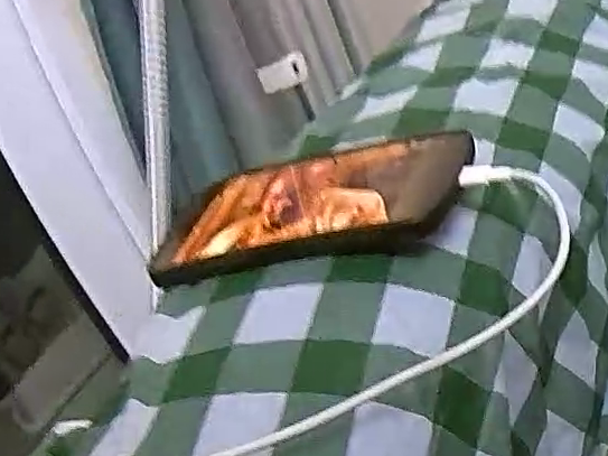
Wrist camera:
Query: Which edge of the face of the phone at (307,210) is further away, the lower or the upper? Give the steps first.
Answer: Normal (right, down, forward): (-0.38, -0.80, -0.47)
Result: the upper edge
